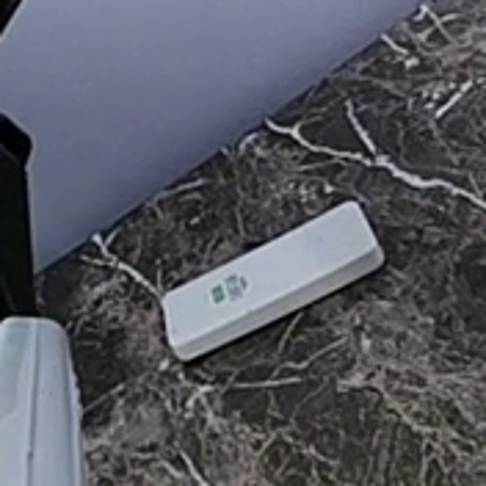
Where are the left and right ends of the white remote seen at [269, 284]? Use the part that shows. [166, 335] and [371, 229]
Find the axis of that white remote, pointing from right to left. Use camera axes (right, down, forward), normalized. x=-0.89, y=0.45, z=0.08
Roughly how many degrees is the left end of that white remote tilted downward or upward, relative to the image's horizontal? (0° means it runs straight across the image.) 27 degrees down
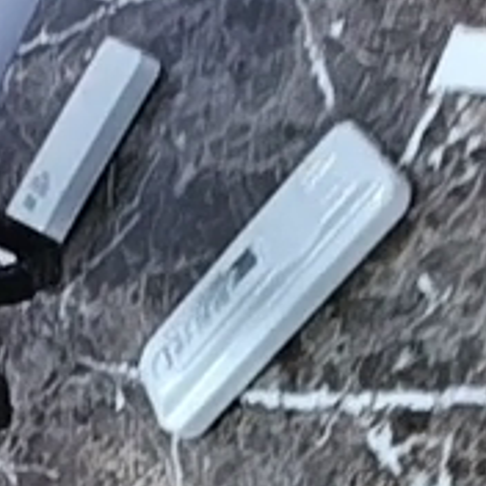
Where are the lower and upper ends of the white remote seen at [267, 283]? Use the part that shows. [149, 415] and [386, 153]
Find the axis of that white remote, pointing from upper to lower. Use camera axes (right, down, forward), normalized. x=-0.64, y=0.72, z=0.26
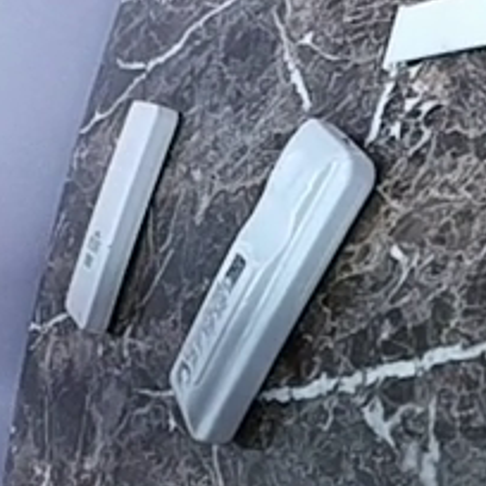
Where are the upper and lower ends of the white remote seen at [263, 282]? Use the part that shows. [343, 133] and [189, 433]
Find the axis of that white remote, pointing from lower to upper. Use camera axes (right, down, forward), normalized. x=0.43, y=-0.85, z=-0.30
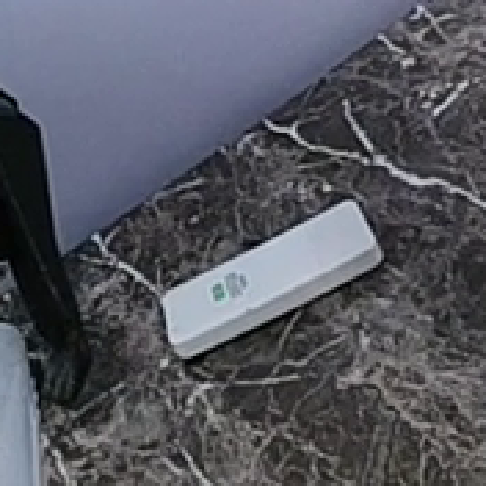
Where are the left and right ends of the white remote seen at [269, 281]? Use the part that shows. [165, 326] and [372, 234]
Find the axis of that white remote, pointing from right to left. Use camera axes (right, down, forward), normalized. x=-0.91, y=0.40, z=0.13
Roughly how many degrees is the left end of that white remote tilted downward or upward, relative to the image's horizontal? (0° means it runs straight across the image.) 24 degrees down
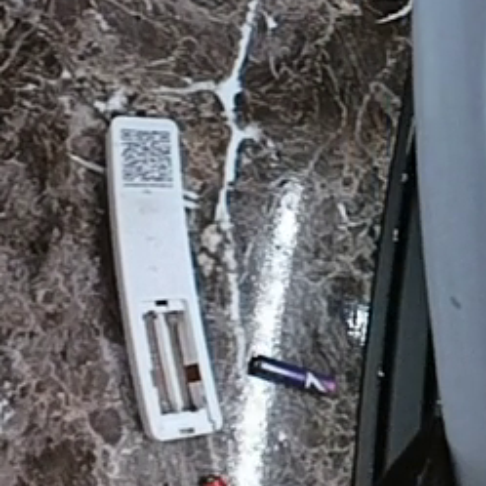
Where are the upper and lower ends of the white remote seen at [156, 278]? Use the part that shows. [139, 116] and [189, 437]
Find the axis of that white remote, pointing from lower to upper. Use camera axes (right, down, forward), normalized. x=-0.15, y=-0.97, z=0.17
